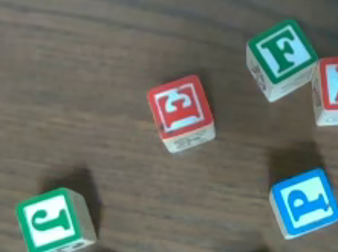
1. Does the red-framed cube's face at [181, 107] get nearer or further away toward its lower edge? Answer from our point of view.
Nearer.
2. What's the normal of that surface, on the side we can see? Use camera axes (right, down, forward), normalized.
(-0.16, -0.27, -0.95)
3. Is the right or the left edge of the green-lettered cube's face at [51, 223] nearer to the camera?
The right edge.
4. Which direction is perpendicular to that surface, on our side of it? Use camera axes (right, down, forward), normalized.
(-0.14, -0.28, -0.95)
